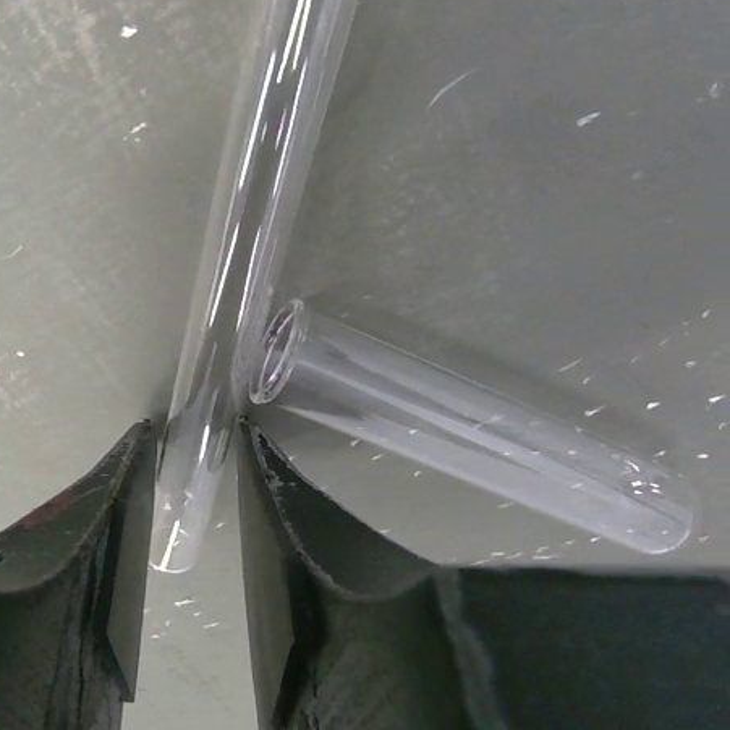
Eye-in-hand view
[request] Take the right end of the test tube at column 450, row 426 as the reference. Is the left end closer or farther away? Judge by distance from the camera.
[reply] Closer
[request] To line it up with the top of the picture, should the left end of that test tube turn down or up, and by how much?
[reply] Turn it 23° down
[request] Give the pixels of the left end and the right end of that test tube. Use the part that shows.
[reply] column 260, row 346 and column 691, row 529
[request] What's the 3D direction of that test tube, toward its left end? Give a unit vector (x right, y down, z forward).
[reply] (-0.85, -0.37, -0.36)
